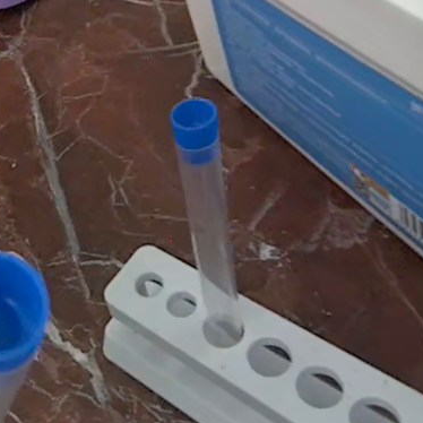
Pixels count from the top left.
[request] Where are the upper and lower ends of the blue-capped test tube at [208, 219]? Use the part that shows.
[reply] [192, 97] and [225, 346]
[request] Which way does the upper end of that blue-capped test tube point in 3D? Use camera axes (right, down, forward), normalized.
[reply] [-0.08, -0.66, -0.75]
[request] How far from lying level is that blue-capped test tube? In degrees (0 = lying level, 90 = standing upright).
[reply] 86°
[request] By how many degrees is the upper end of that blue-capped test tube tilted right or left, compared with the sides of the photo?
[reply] left by 8°
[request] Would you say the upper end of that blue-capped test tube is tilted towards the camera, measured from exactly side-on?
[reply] yes
